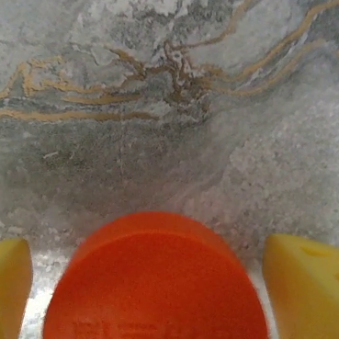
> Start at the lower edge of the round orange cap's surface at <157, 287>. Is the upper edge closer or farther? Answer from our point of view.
closer
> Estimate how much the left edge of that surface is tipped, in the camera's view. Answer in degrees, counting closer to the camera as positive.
0
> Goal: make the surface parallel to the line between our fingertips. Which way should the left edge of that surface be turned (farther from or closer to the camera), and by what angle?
turn it 1° closer to the camera
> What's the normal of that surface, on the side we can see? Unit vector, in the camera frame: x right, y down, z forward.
x=0.04, y=0.16, z=-0.99
